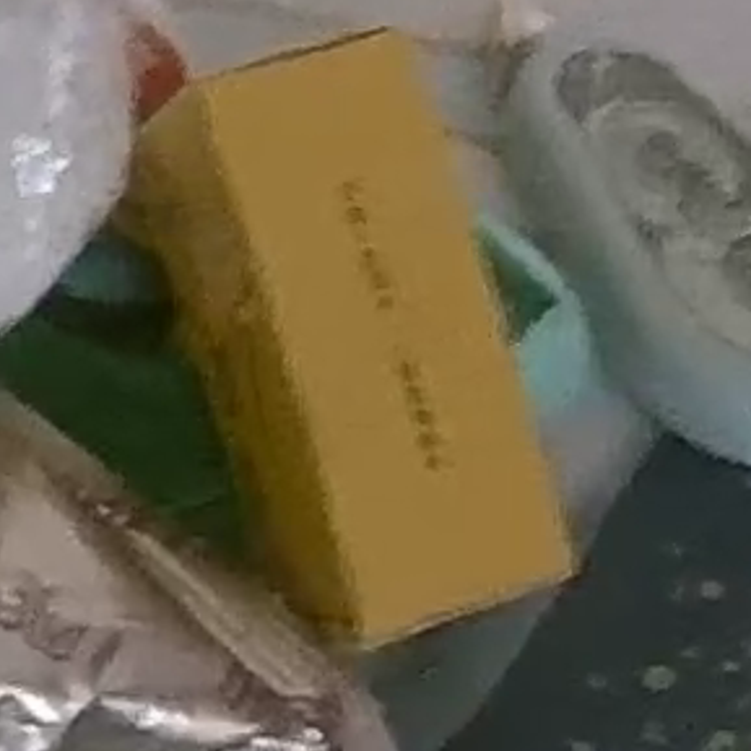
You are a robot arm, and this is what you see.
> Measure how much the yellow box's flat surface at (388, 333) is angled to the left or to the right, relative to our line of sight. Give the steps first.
Normal (right, down, forward): [0.36, -0.13, -0.92]
Result: Right by 22°
